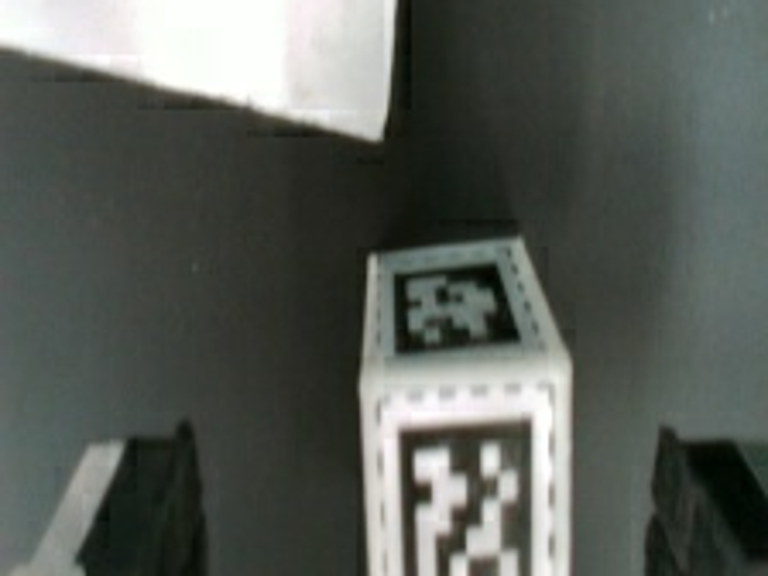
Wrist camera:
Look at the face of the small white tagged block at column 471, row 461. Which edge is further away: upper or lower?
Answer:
the lower edge
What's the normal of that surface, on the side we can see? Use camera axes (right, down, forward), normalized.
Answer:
[-0.02, 0.35, -0.94]
